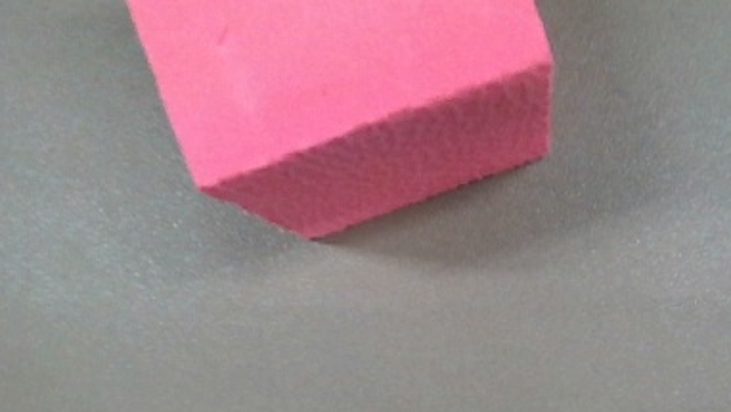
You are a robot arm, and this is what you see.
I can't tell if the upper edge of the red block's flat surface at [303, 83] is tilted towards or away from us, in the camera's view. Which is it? away
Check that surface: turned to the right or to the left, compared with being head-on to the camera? left
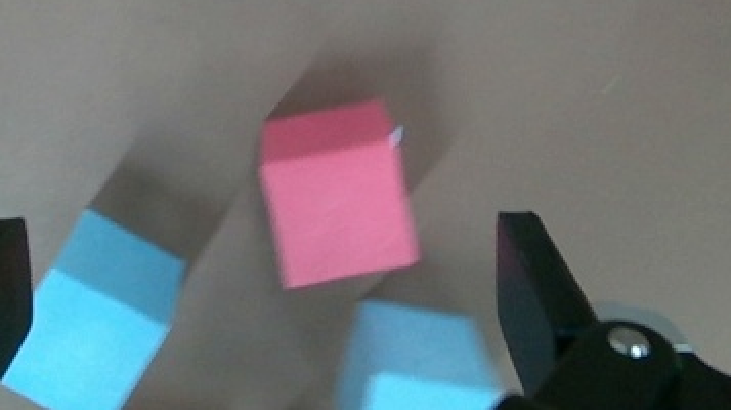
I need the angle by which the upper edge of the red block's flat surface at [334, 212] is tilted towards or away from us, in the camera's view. 27° towards
